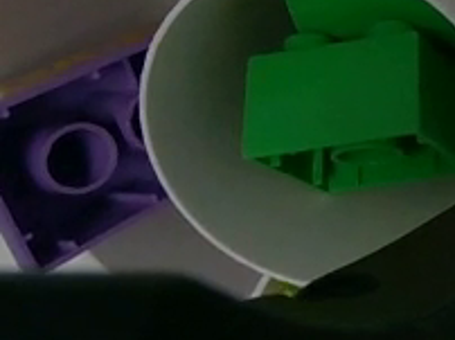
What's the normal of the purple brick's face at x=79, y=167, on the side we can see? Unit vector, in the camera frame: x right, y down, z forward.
(0.57, 0.02, -0.82)

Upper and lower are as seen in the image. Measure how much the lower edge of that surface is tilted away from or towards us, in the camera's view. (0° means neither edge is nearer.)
1 degree away from us

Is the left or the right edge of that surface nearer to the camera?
The left edge

